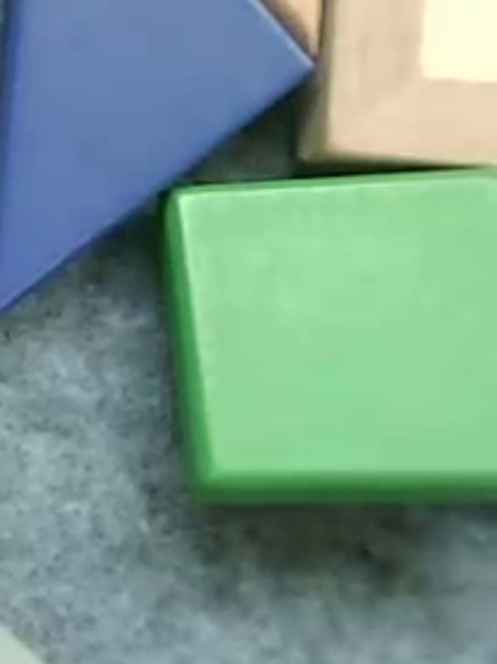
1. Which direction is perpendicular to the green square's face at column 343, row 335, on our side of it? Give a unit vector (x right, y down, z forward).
(0.11, -0.14, -0.98)
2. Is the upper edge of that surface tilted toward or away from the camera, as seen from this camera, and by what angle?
8° away
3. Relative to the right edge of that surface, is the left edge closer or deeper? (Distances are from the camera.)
Closer
